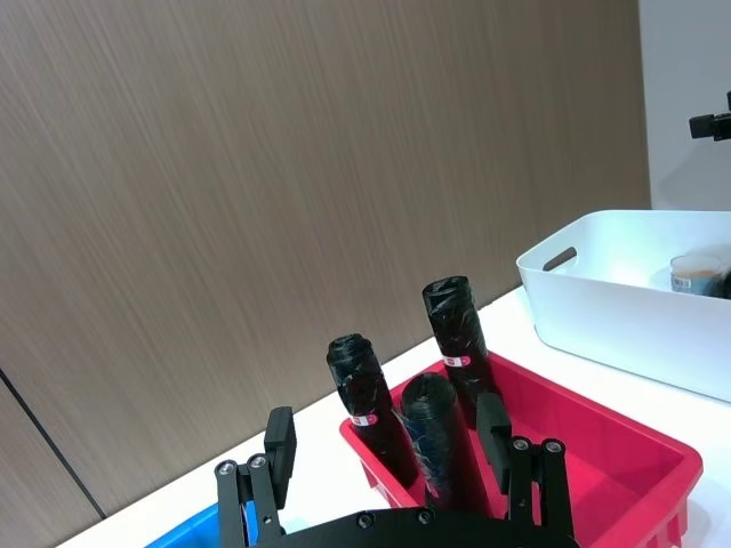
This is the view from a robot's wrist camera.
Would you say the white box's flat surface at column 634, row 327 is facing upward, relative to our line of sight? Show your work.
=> Normal (right, down, forward): (-0.77, 0.49, -0.40)
Result: no
